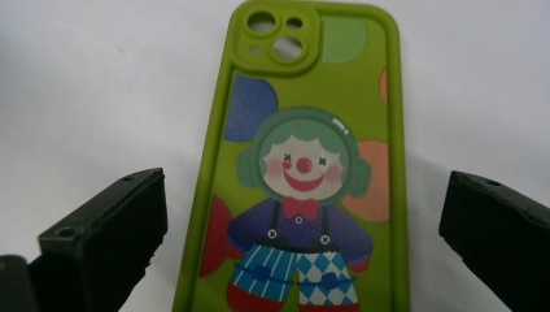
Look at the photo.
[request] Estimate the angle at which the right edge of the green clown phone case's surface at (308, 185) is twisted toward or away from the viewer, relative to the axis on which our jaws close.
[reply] toward the viewer by 2°
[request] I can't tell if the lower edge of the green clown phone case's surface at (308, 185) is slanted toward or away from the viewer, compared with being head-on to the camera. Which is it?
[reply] toward the viewer
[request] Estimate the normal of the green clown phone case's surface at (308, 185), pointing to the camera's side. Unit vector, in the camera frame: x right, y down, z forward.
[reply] [-0.03, -0.32, -0.95]
